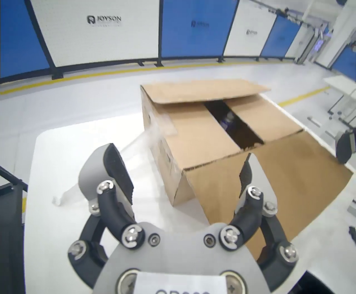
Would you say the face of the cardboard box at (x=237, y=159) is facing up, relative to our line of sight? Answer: Yes
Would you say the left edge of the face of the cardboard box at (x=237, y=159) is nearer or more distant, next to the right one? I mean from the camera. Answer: Nearer
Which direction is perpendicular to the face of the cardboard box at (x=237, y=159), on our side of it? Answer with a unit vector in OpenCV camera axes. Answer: x=0.10, y=-0.60, z=-0.80
